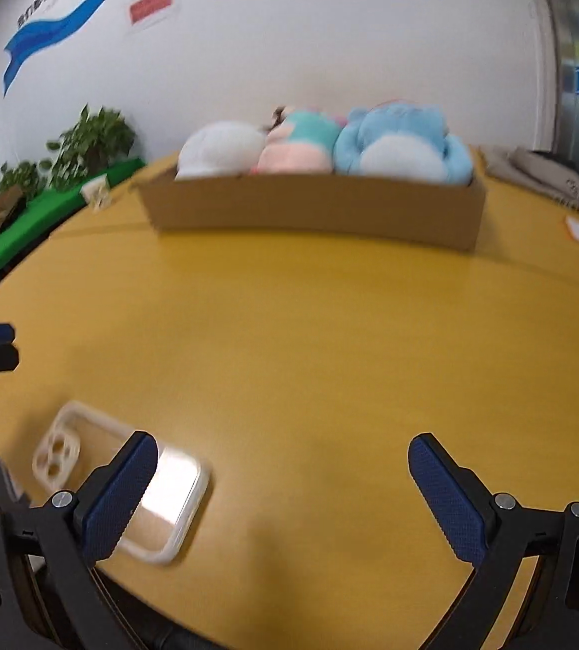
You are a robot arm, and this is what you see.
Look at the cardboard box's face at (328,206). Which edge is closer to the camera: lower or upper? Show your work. Normal (right, down, forward): x=-0.29, y=0.74, z=-0.61
Result: Upper.
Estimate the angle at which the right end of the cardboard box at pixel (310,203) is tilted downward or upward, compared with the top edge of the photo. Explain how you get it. Ends: right (482,226); left (136,211)
Result: 3° down.
